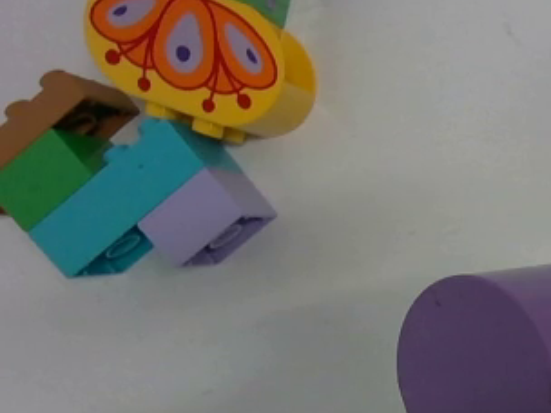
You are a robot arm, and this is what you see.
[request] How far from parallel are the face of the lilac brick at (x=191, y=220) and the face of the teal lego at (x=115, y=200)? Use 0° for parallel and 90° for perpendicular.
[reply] 2 deg
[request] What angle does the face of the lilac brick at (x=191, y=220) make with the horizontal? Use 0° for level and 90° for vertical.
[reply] 2 deg
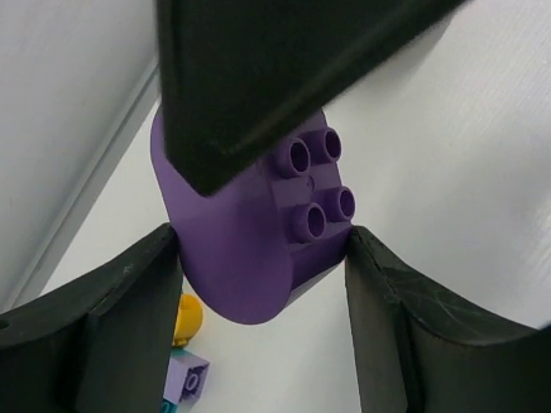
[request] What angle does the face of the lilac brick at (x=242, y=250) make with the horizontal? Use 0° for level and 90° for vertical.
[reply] 30 deg
